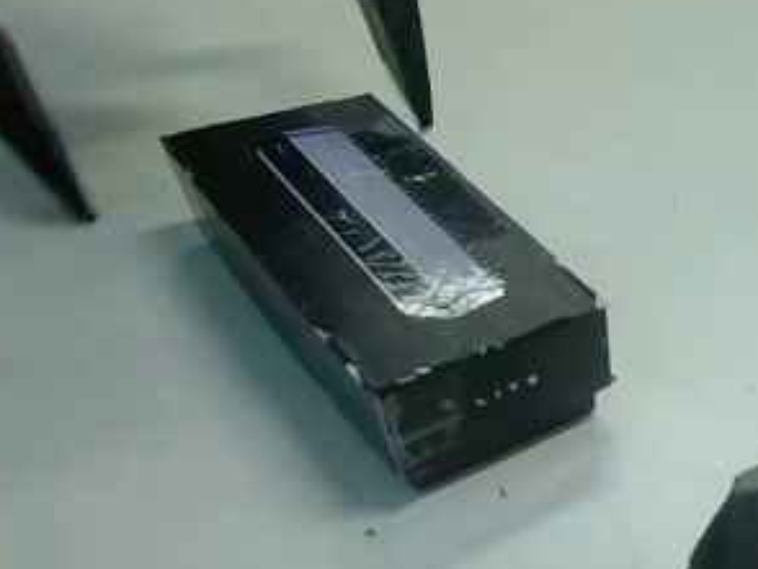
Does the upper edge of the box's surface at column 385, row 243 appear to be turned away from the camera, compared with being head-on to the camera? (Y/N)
Y
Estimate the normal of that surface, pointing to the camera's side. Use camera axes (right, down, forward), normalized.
[-0.21, -0.76, -0.61]
